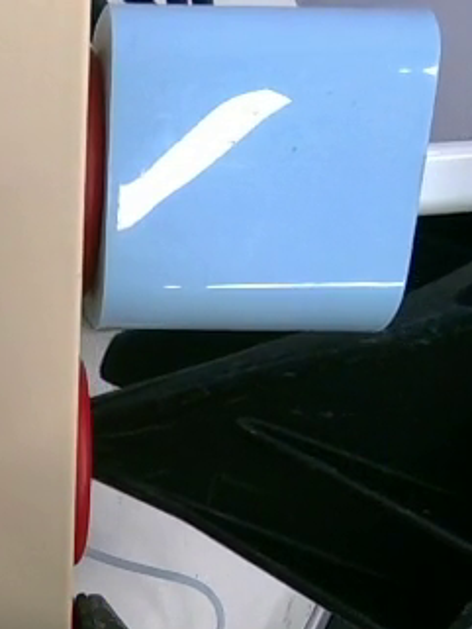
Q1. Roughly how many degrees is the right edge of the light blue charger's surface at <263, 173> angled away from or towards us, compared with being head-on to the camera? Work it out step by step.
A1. Normal (right, down, forward): [0.29, 0.14, -0.95]
Result: 19° away from us

